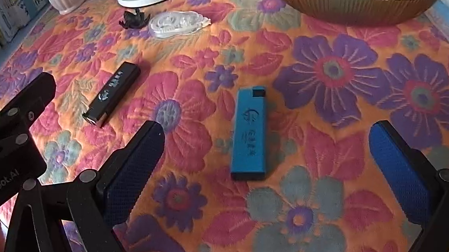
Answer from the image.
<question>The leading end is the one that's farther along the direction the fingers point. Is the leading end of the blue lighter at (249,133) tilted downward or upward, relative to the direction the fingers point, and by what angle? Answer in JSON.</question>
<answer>{"direction": "up", "degrees": 25}</answer>
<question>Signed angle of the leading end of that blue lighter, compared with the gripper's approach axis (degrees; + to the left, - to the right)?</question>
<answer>1</answer>
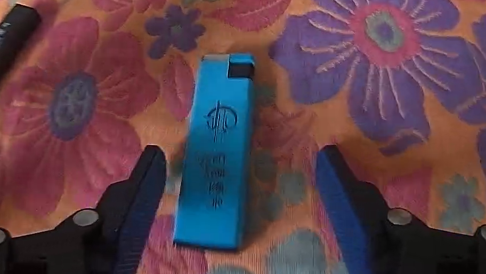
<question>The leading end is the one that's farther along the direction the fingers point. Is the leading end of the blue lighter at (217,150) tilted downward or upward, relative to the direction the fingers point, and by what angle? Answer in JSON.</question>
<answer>{"direction": "up", "degrees": 42}</answer>
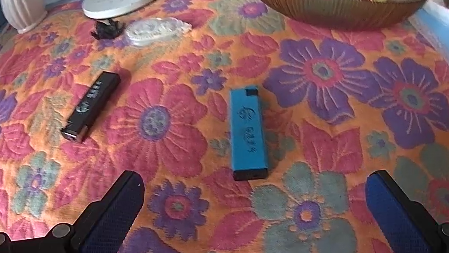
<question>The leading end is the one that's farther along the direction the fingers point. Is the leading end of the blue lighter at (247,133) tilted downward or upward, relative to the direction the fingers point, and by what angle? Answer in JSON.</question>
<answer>{"direction": "up", "degrees": 31}</answer>
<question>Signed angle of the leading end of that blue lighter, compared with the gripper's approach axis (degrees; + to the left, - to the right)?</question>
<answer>5</answer>
